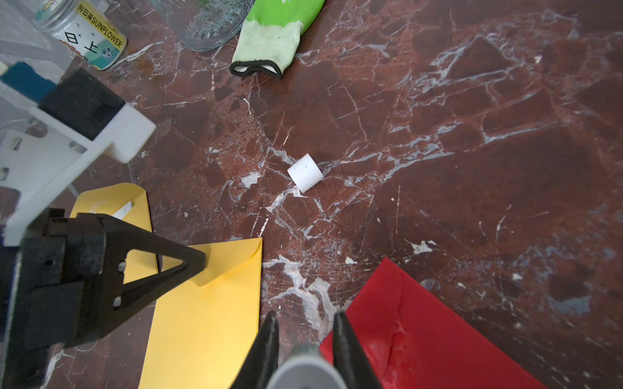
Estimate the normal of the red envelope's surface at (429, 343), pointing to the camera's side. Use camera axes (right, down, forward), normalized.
[-0.20, -0.38, -0.90]
